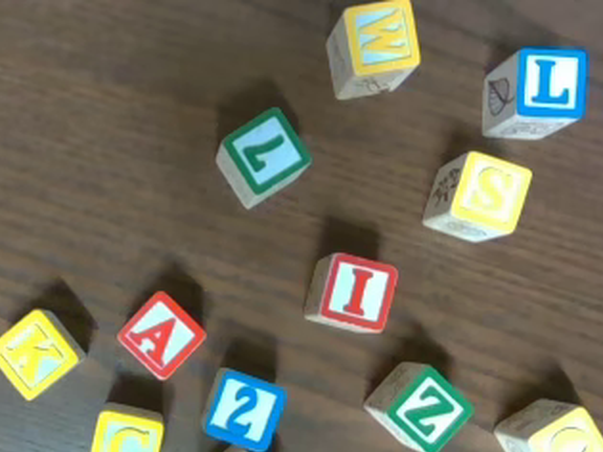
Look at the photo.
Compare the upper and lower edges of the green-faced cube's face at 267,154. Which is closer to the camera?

lower

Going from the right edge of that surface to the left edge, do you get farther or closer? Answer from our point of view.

closer

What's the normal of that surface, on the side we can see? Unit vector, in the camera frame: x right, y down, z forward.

x=0.20, y=-0.15, z=-0.97

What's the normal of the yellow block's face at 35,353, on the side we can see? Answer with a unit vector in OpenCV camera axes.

x=0.22, y=-0.15, z=-0.96

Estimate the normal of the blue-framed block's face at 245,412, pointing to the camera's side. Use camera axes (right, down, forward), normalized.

x=0.21, y=-0.17, z=-0.96

